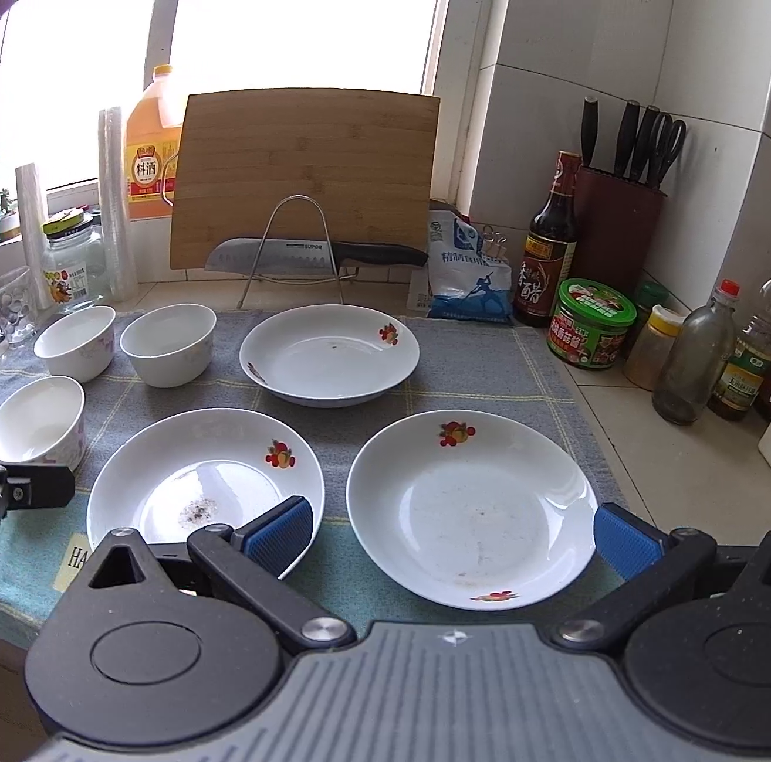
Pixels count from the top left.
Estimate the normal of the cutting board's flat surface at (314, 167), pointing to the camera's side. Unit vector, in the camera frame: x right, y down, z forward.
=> [0.15, 0.35, -0.92]
